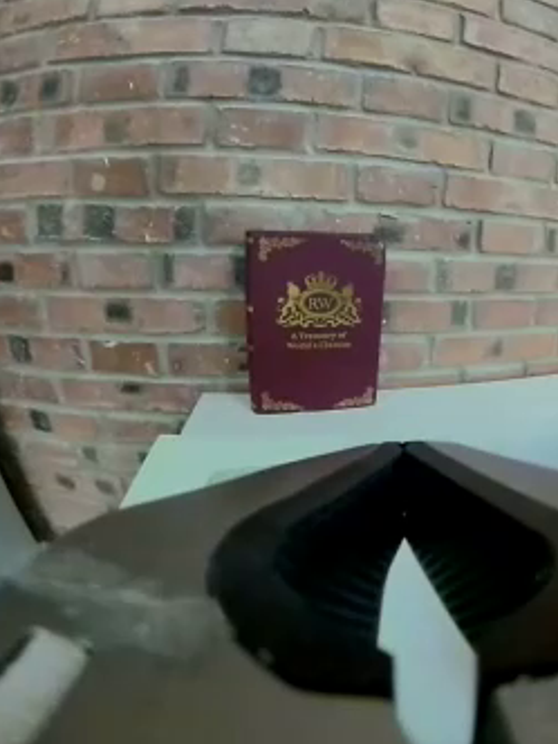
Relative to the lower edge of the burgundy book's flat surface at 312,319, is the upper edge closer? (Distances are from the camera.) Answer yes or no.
yes

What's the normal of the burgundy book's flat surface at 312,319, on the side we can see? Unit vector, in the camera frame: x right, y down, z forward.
(-0.01, 0.44, -0.90)

